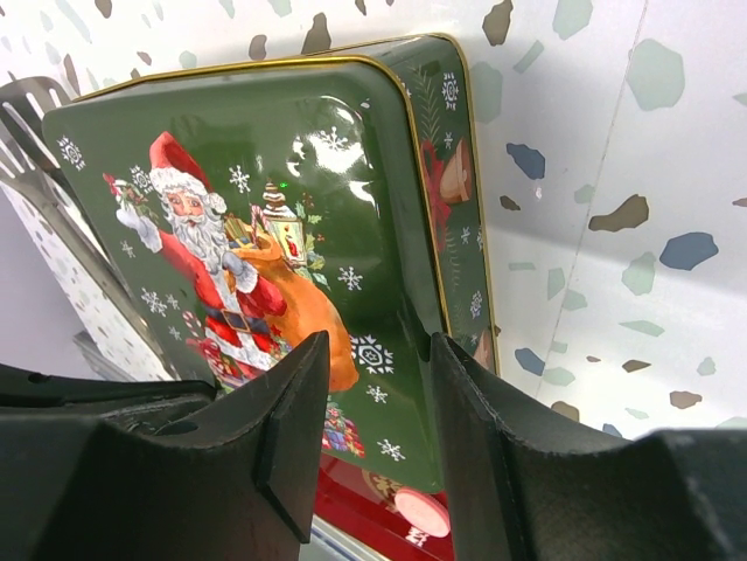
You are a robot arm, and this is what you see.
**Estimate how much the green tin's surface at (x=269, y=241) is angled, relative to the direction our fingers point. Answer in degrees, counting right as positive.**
-30

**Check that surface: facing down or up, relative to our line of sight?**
down

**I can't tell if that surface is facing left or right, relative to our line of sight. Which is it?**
left

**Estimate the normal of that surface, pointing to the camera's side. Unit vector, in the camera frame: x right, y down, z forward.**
x=-0.50, y=0.51, z=-0.69

